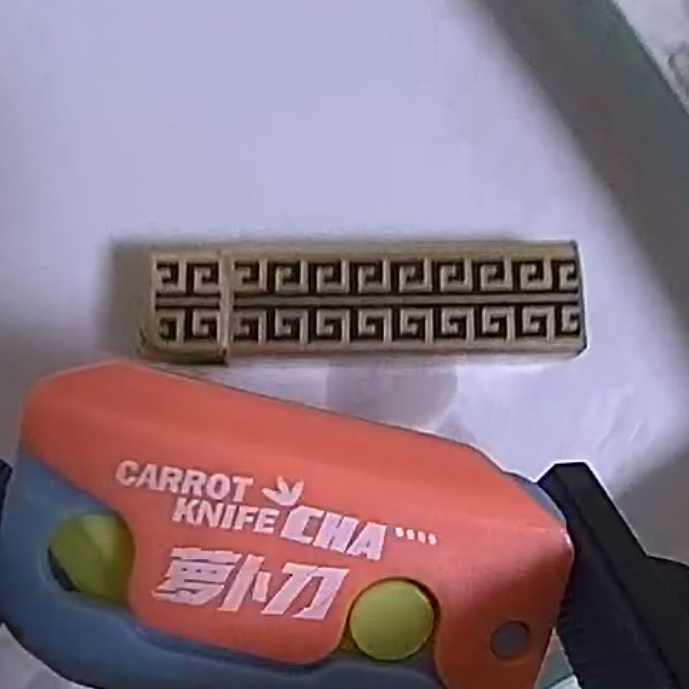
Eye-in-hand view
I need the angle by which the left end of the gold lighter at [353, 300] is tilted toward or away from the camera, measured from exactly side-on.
1 deg toward
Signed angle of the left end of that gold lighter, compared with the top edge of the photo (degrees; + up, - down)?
0
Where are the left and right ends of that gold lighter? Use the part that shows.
[117, 298] and [587, 300]
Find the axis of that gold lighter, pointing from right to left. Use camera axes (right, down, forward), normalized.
(-1.00, -0.01, -0.01)
